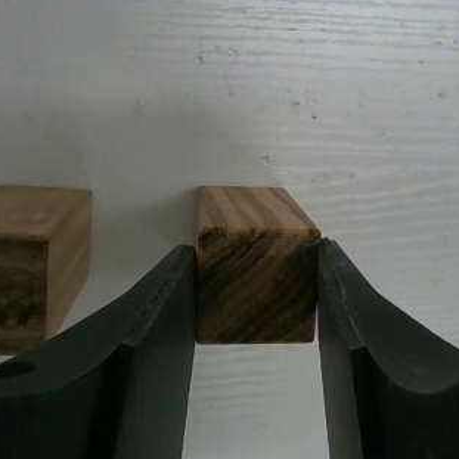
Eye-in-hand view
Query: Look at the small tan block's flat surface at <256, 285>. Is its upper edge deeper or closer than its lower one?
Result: closer
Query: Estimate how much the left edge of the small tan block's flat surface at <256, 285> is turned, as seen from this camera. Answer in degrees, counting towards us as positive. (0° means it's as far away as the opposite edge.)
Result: 5
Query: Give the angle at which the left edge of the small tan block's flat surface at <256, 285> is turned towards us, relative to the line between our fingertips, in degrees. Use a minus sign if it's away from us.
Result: 7
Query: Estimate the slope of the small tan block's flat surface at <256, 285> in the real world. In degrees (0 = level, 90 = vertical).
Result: 2 deg
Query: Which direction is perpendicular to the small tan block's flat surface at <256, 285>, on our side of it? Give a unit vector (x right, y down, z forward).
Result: x=0.04, y=0.24, z=-0.97
